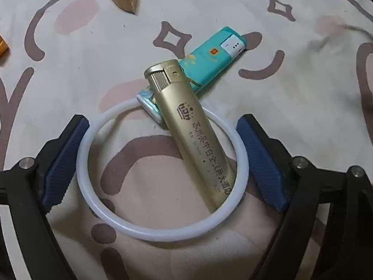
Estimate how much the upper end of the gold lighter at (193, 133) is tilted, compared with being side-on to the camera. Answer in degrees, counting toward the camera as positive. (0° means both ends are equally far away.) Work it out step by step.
Ends: upper (157, 63); lower (228, 202)
Axis, lower to upper (right, down, forward): (-0.45, -0.89, -0.02)
Result: 1
